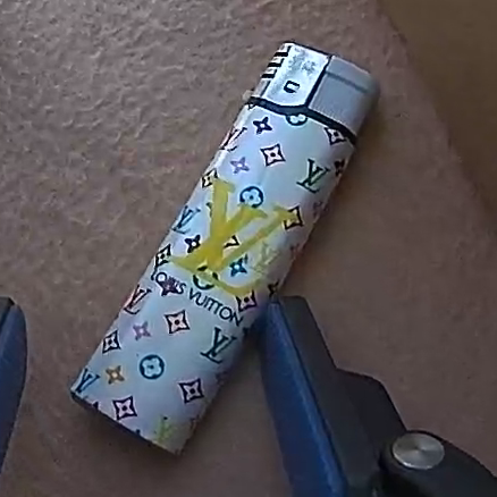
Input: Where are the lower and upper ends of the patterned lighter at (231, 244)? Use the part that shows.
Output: (121, 429) and (334, 54)
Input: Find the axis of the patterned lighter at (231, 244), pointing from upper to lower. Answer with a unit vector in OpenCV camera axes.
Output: x=-0.47, y=0.85, z=-0.22
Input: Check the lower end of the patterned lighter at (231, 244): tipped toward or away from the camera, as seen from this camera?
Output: Toward.
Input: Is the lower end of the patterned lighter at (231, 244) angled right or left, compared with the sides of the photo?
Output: Left.
